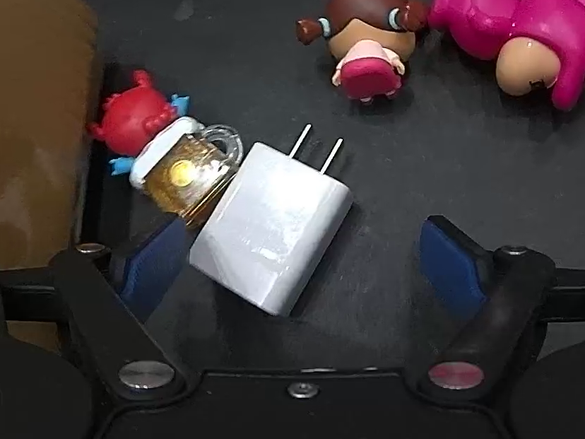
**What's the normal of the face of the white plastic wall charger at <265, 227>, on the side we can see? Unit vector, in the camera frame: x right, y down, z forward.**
(-0.21, -0.24, -0.95)

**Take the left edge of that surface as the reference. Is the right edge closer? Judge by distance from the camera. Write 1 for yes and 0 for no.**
1

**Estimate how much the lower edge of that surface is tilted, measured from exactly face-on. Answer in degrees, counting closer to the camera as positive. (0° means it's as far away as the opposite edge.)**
14

